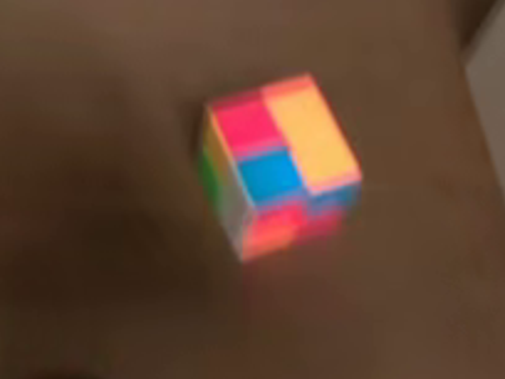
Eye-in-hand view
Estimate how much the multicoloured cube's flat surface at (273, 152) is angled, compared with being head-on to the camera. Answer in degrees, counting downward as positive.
-30
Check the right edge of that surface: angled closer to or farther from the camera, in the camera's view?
farther
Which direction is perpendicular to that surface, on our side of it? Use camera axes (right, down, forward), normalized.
x=0.18, y=-0.44, z=-0.88
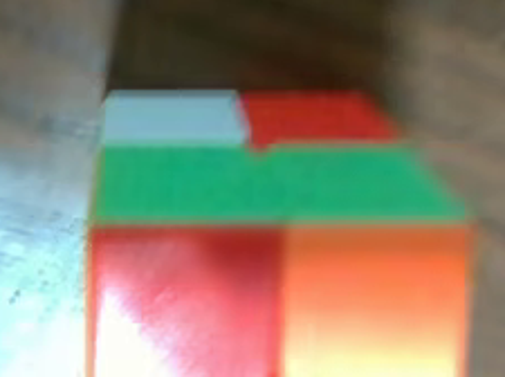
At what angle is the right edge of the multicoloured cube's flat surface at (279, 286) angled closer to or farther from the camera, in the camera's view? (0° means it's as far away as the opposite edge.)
12 degrees farther
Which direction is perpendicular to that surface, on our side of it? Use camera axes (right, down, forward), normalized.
x=0.15, y=0.42, z=-0.89
